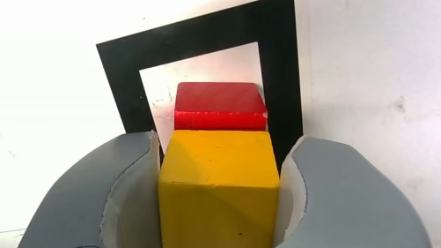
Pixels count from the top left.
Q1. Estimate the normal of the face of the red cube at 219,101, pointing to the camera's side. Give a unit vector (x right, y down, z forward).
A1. x=0.06, y=-0.91, z=-0.42

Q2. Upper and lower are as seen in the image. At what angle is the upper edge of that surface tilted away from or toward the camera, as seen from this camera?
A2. 69° away

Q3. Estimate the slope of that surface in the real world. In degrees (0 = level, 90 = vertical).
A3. 90°

